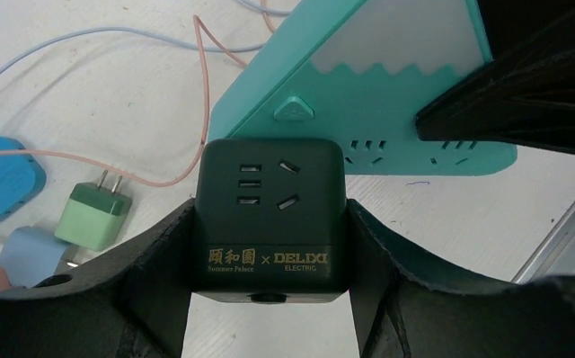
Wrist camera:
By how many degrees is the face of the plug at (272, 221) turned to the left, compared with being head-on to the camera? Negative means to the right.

6

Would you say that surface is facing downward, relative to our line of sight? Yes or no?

No.

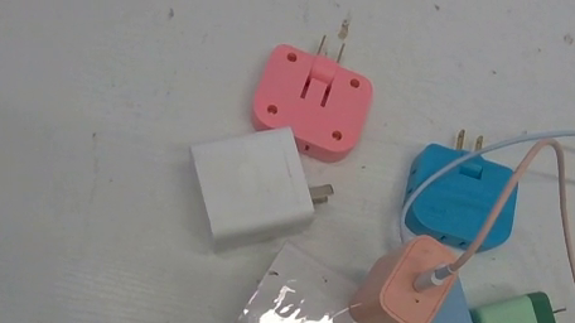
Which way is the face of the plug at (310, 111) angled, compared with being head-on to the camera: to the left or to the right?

To the right.

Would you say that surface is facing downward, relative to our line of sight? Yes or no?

No.

